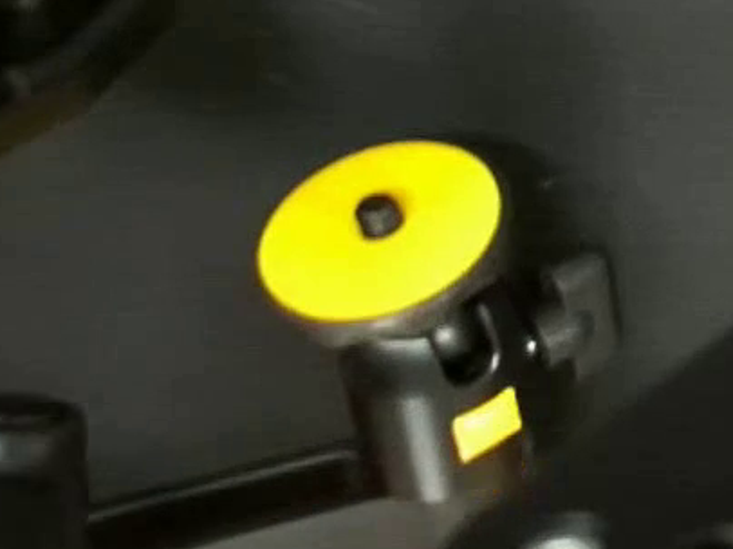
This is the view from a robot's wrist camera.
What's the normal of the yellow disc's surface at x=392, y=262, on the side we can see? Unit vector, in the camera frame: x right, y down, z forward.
[-0.29, -0.54, -0.79]
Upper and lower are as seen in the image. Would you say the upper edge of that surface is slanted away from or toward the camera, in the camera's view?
away
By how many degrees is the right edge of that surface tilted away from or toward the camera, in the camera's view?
toward by 20°
